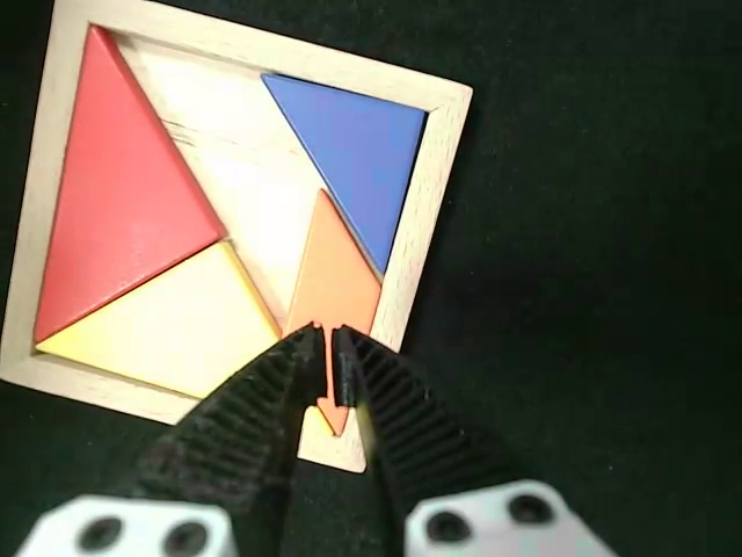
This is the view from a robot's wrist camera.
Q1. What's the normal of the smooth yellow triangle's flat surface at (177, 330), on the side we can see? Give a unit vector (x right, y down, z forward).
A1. x=-0.02, y=0.16, z=-0.99

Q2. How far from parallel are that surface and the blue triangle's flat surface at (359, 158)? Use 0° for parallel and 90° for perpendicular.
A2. 1°

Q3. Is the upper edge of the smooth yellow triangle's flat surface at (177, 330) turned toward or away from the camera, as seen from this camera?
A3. toward

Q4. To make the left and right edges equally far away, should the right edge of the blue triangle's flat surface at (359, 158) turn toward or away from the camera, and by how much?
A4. turn it 3° away from the camera

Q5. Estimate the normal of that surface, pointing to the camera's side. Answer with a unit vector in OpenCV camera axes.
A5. x=-0.04, y=0.15, z=-0.99

